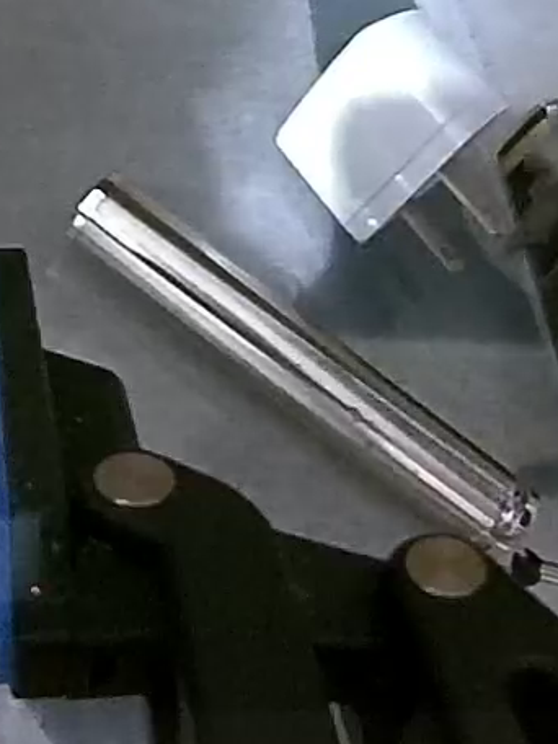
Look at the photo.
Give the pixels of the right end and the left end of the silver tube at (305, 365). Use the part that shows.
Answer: (525, 527) and (83, 198)
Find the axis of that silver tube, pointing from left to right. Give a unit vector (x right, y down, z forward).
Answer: (0.79, 0.60, 0.16)
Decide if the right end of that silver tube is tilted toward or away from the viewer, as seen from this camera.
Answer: away
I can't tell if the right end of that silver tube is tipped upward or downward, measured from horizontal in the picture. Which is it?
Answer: down
